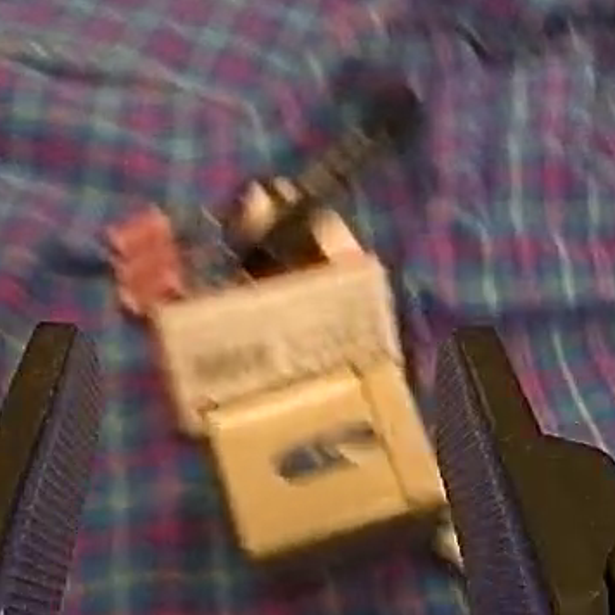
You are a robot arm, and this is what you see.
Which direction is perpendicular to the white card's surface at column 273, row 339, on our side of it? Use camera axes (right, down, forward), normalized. [0.21, 0.23, -0.95]
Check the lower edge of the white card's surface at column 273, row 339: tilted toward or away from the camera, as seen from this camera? away
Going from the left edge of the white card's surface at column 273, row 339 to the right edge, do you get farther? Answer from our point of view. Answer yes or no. yes
